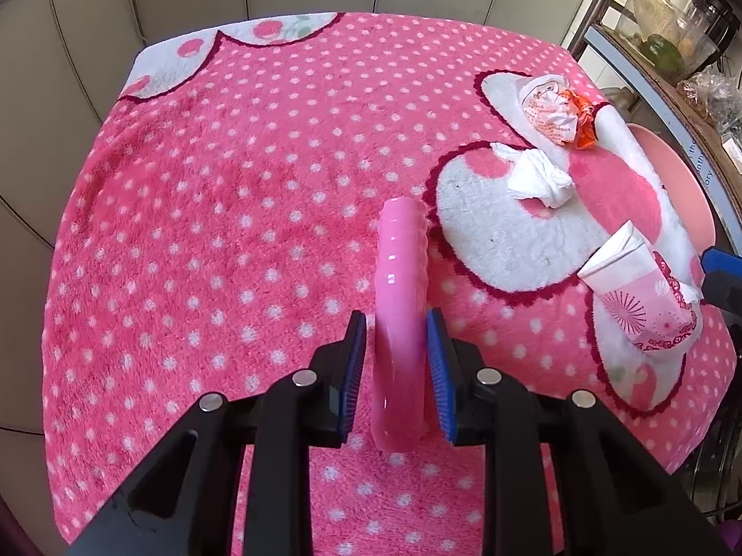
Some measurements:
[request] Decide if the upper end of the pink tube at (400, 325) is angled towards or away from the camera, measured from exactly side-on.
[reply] Away
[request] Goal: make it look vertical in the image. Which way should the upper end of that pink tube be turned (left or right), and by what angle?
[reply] Turn it 2 degrees left
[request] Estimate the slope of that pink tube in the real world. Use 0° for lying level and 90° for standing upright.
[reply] 1 degree
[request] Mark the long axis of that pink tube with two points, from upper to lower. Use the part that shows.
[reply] (403, 197) and (397, 452)
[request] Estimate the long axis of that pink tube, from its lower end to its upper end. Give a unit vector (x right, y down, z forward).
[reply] [0.06, -0.94, 0.35]
